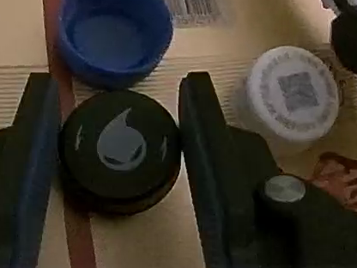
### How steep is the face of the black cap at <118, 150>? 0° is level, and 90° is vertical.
13 deg

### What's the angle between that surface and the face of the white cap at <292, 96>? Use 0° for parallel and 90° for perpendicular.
12 deg

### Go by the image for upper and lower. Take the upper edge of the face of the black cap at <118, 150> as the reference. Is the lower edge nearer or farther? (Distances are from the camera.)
nearer

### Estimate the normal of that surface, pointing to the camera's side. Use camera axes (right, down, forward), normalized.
(0.06, -0.26, -0.96)

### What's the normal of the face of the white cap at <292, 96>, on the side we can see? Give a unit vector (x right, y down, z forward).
(0.27, -0.25, -0.93)

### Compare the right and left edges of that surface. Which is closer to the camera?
the left edge

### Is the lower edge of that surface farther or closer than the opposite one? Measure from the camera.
closer

